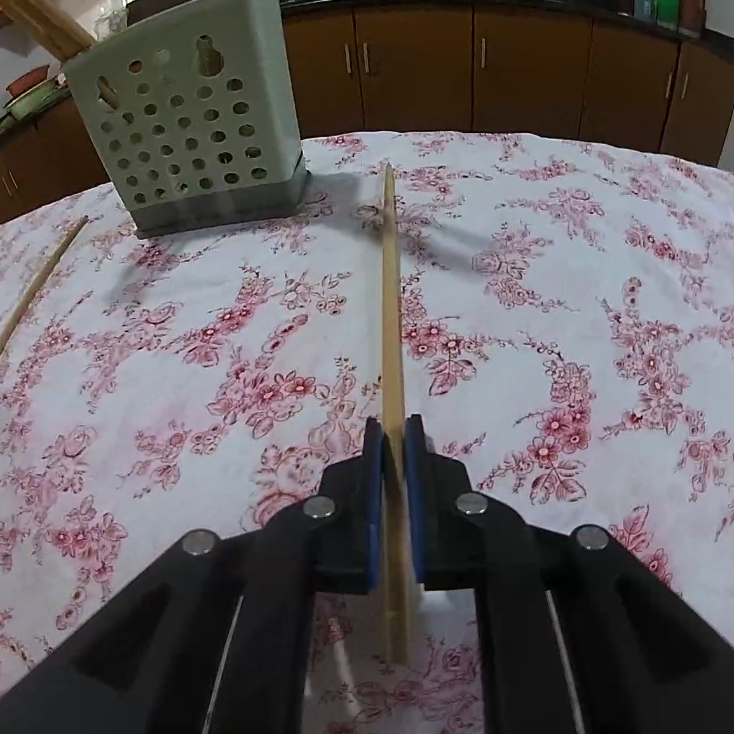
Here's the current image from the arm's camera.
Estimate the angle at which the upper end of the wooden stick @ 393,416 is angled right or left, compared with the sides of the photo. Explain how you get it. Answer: Ends: upper 388,164; lower 398,663
Result: left by 1°
